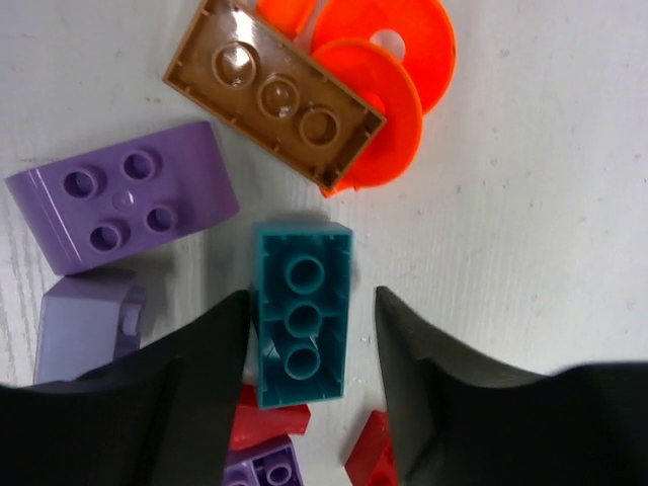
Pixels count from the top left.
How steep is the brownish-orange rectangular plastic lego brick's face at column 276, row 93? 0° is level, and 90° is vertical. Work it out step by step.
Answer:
Normal (right, down, forward): [0.09, 0.45, -0.89]
Up: [0.28, 0.21, -0.94]
Result: 18 degrees
